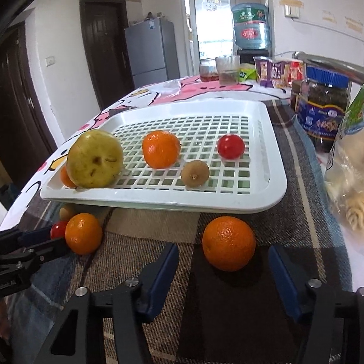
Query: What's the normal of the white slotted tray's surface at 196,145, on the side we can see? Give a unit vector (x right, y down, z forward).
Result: (-0.20, -0.74, -0.64)
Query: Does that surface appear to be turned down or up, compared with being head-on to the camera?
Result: up
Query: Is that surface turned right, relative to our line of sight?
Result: nope
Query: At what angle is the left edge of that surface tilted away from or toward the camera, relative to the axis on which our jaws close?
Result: 3 degrees away
